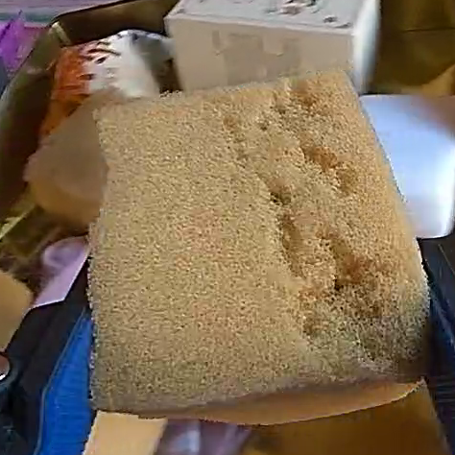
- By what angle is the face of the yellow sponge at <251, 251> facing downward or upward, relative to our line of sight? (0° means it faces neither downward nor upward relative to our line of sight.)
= 23 degrees upward
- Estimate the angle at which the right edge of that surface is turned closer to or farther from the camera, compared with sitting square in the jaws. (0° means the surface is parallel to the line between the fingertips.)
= 2 degrees farther from the camera
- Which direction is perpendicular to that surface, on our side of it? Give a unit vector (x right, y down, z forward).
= x=-0.01, y=-0.43, z=-0.90
